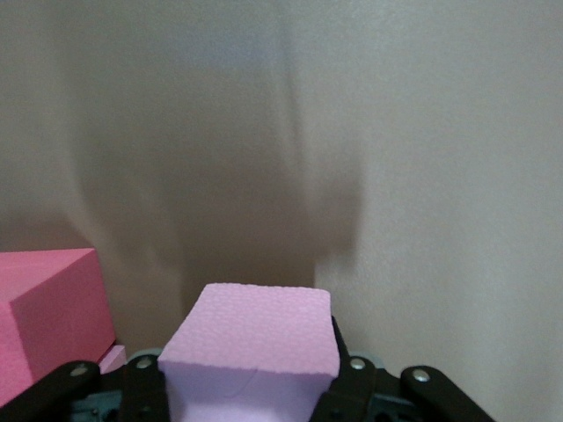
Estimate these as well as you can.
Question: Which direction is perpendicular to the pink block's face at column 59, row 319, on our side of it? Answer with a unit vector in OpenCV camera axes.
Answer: x=0.99, y=-0.11, z=-0.07

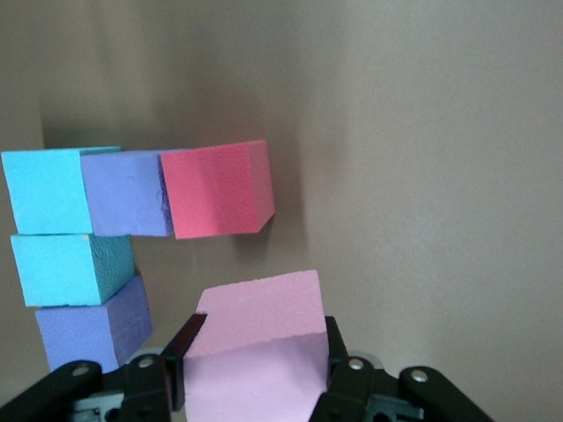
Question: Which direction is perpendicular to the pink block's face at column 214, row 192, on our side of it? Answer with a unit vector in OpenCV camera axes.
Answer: x=-0.19, y=0.21, z=-0.96

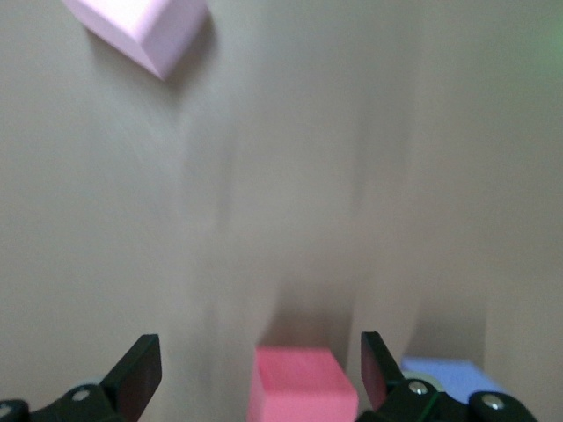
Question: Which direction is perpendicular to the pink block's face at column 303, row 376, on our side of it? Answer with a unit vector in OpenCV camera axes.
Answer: x=0.11, y=-0.99, z=-0.04

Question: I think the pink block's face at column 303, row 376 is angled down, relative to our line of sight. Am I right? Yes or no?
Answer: no

